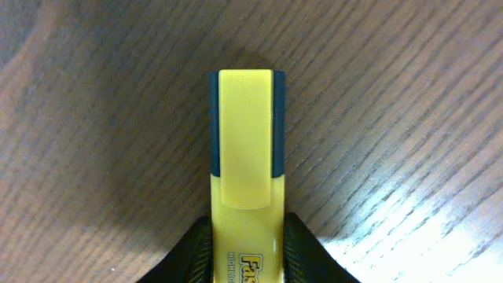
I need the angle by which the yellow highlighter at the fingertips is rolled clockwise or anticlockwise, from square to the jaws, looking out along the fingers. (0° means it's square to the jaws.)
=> anticlockwise by 1°
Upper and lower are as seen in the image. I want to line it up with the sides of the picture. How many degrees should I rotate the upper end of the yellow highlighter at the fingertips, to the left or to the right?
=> 0°
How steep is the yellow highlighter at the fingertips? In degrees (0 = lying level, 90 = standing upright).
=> 1°
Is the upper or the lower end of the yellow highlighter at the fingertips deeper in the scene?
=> lower
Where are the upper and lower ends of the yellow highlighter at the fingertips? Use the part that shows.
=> (248, 70) and (249, 282)
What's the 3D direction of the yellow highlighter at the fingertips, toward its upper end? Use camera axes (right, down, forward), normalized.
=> (0.00, -0.98, -0.20)
